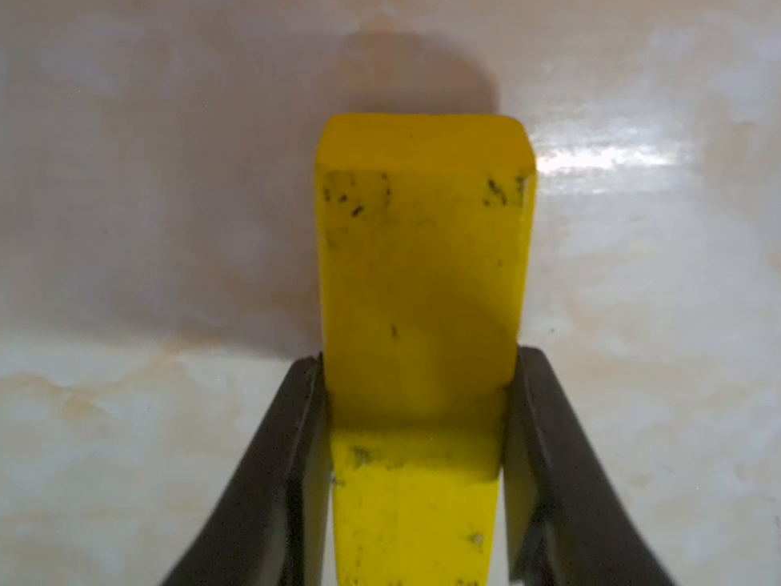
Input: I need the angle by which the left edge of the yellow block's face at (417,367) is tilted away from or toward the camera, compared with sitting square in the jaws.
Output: 0°
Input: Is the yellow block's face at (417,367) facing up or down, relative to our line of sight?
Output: down
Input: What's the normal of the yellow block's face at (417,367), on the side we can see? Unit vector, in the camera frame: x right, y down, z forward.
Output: [-0.03, 0.66, -0.75]
